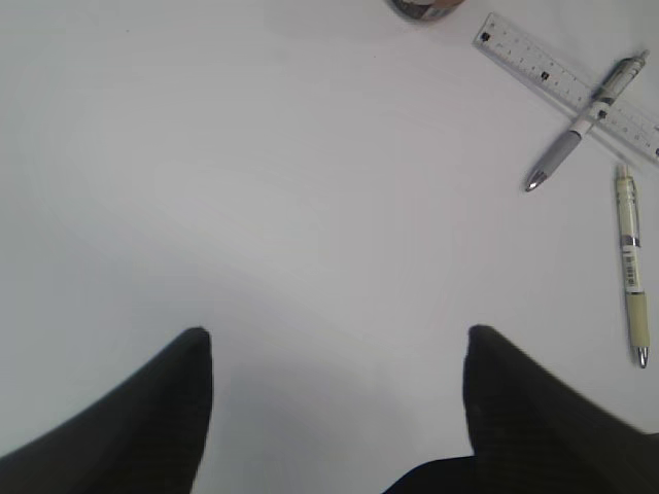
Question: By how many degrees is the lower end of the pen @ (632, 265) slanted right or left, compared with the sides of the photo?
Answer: Right by 5°.

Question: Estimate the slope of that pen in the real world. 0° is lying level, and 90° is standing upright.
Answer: 1°.

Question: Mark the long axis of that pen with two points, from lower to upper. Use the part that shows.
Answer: (642, 367) and (623, 165)

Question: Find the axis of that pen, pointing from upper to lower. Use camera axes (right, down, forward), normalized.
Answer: [0.06, 1.00, -0.03]

